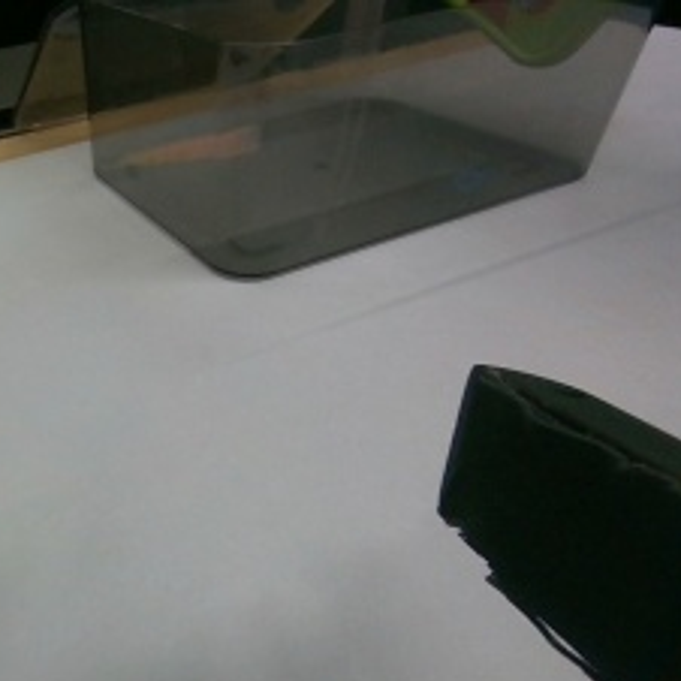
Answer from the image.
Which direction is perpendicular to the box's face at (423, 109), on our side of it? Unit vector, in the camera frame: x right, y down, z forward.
[0.63, 0.54, -0.56]
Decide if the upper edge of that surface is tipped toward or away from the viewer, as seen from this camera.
Toward the viewer.
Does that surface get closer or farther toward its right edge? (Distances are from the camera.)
Farther.
